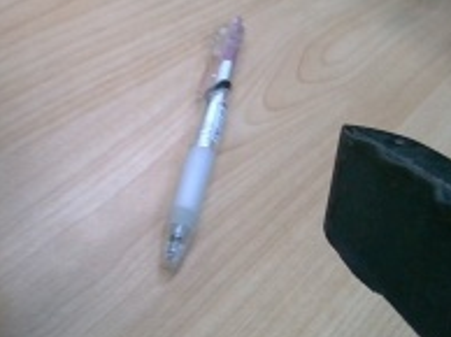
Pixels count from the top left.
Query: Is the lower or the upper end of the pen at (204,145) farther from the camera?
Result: the upper end
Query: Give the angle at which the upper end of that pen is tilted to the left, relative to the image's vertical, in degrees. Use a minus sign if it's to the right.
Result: -15
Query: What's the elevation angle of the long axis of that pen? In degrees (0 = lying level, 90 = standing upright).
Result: 0 degrees
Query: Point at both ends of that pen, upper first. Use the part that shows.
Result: (238,17) and (170,270)
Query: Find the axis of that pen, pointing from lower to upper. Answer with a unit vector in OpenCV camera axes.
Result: (0.17, -0.76, 0.63)
